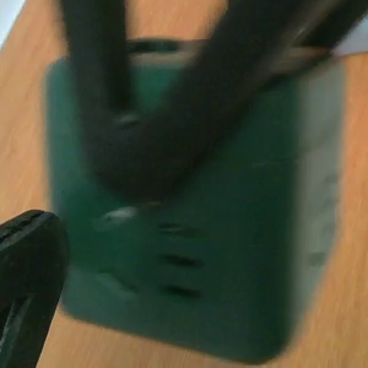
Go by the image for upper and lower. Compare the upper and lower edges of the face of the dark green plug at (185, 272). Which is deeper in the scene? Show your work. Normal (right, down, forward): x=-0.48, y=0.43, z=-0.77
Result: Lower
